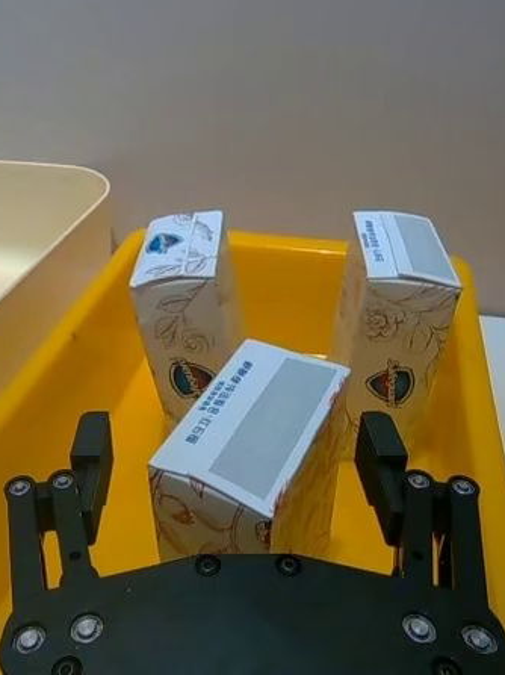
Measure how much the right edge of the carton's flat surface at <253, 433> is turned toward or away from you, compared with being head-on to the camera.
0°
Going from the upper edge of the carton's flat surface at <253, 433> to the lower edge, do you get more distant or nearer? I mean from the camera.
nearer
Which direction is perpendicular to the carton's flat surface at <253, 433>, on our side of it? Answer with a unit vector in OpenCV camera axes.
(-0.01, -0.80, -0.59)
